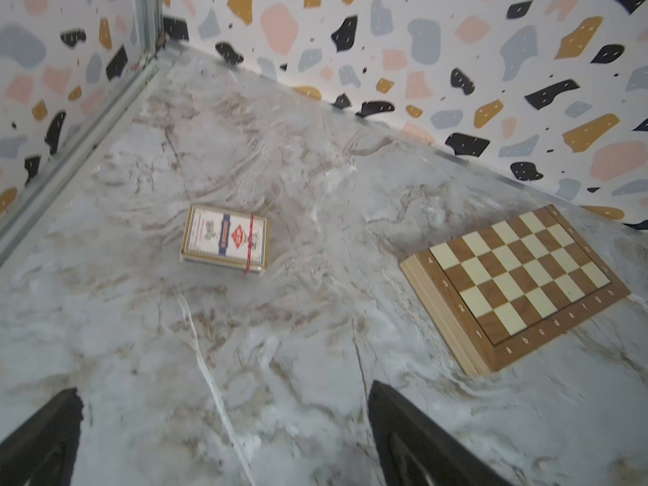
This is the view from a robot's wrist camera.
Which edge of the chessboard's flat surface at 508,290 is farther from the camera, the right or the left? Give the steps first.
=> Normal (right, down, forward): [0.41, -0.46, -0.79]
Result: right
